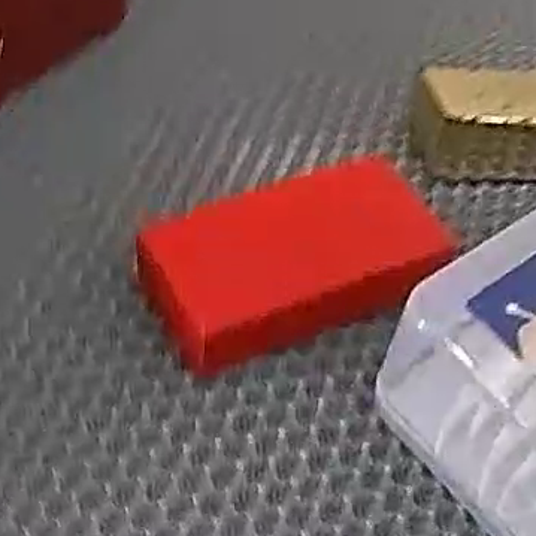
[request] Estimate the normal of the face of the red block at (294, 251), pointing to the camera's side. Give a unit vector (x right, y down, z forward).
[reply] (0.09, -0.61, -0.79)
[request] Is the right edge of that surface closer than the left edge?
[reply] no
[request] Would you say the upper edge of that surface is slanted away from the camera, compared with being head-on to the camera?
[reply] yes
